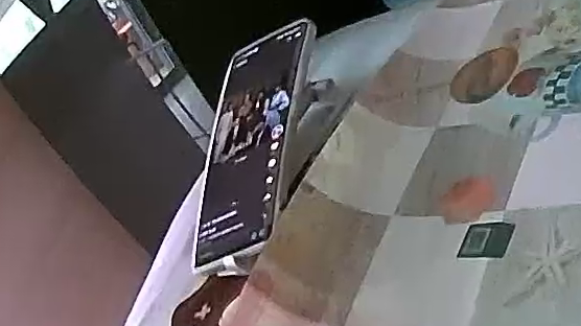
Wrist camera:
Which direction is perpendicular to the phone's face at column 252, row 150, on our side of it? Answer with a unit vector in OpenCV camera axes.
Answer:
(-0.65, -0.41, -0.65)
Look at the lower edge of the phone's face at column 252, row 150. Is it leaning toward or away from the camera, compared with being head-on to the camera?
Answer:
toward the camera
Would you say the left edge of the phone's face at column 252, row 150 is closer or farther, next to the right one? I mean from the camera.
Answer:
farther
